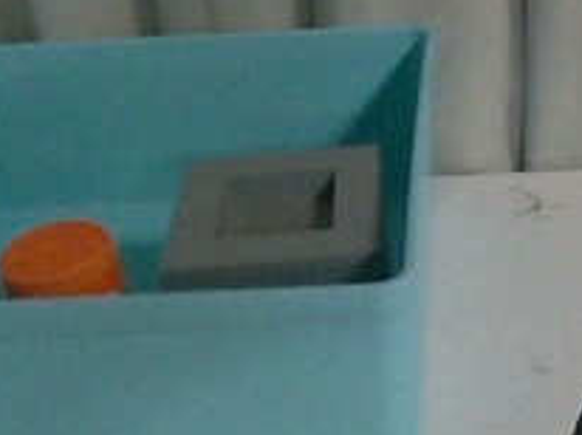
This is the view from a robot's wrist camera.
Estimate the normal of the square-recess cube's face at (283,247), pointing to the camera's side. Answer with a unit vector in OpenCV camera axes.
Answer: x=-0.10, y=-0.83, z=-0.55
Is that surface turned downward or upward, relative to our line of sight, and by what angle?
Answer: Up by 55 deg.
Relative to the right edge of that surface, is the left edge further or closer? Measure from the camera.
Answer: Further.
